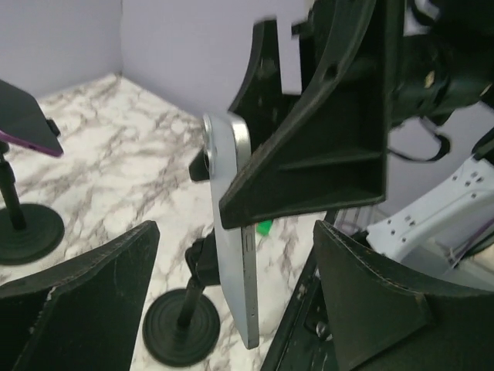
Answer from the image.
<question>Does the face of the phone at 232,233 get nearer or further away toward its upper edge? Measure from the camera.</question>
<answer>Nearer.</answer>
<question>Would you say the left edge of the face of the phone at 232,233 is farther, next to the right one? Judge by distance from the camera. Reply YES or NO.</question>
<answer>YES</answer>
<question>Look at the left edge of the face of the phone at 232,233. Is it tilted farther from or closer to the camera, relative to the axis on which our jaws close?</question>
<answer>Farther.</answer>
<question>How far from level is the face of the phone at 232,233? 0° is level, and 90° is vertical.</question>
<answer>80°.</answer>
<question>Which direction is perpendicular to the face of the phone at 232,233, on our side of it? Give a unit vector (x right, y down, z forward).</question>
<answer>[-0.93, 0.19, -0.32]</answer>
